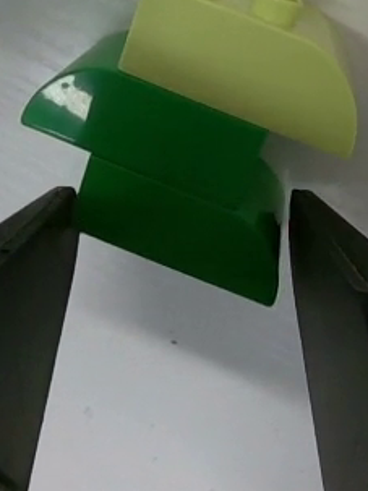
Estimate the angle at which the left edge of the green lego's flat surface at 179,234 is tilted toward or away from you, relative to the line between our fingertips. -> 11° away
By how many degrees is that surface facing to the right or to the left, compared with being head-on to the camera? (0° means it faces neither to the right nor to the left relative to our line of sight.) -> 16° left
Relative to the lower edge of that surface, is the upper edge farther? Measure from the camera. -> no
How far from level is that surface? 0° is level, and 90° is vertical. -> 2°
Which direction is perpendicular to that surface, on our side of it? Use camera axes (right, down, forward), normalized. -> (-0.22, 0.53, -0.82)
